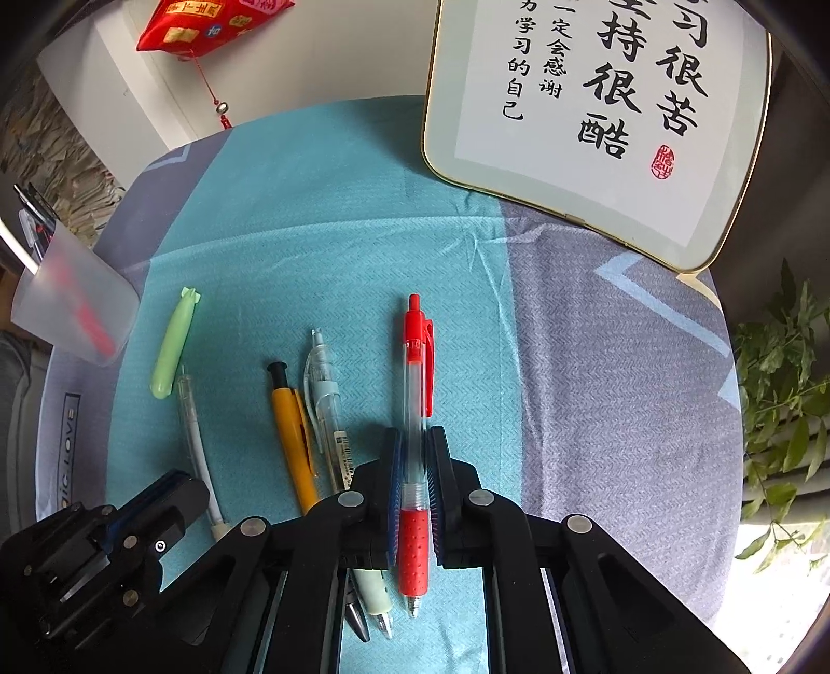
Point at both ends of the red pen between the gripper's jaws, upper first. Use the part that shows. (x=419, y=294) and (x=411, y=617)
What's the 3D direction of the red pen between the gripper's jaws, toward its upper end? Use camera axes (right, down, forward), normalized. x=0.02, y=-0.89, z=0.46
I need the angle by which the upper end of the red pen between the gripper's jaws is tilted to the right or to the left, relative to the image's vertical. Right by 1 degree.
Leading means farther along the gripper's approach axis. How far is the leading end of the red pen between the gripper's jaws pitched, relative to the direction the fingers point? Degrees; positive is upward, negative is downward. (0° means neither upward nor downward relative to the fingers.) 51
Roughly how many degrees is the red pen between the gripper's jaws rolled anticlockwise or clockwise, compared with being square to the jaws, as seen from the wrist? Clockwise by 2 degrees.
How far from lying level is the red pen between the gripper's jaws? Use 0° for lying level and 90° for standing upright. 5 degrees.
